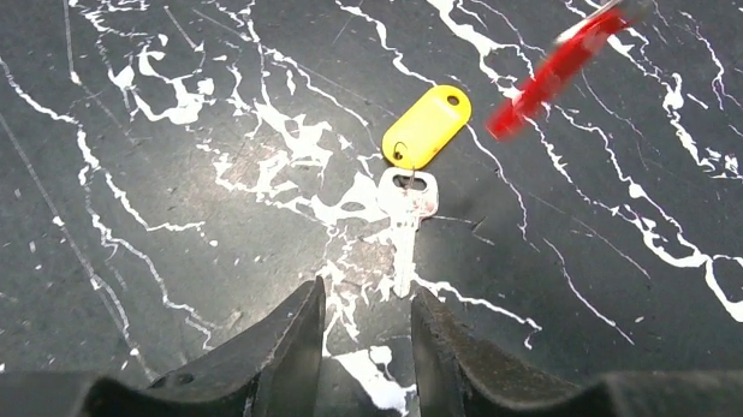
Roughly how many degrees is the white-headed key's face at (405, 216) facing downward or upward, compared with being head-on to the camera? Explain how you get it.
Normal (right, down, forward): x=0.09, y=-0.34, z=-0.94
Result: 19° up
